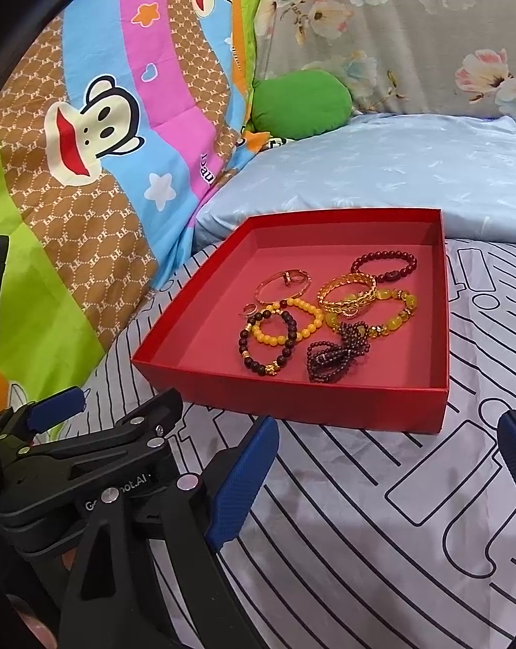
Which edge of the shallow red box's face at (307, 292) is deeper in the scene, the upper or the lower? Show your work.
Normal (right, down, forward): x=-0.34, y=-0.71, z=-0.62
Result: upper
